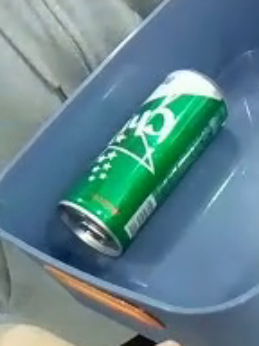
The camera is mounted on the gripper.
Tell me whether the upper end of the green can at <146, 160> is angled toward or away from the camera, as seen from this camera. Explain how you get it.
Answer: Ends: upper <211, 81>; lower <82, 240>
Axis, lower to upper (right, down, forward): [0.58, -0.72, 0.39]
Result: Away.
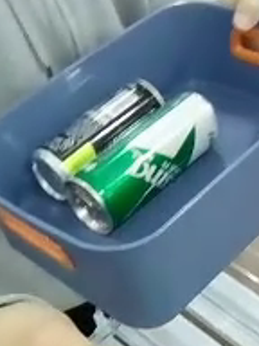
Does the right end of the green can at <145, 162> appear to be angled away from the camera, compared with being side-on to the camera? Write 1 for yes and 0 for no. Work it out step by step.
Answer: Ends: right <212, 107>; left <79, 219>
Axis, left to right (right, down, forward): [0.68, -0.58, 0.45]
Result: 1
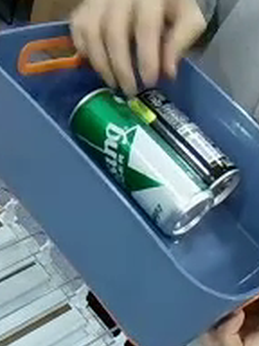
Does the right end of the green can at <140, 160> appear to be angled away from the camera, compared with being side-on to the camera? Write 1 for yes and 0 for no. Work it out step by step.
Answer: Ends: right <199, 221>; left <79, 102>
Axis, left to right (right, down, forward): [0.66, 0.67, -0.35]
Result: 0
